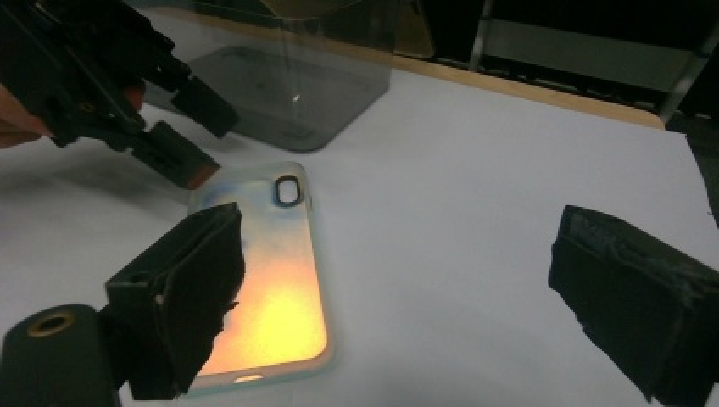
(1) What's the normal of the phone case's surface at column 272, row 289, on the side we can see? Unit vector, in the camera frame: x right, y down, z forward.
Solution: (0.03, -0.75, -0.66)
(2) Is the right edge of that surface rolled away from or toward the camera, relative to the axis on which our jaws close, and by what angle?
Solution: 1° away from the camera
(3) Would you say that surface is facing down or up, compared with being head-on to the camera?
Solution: up
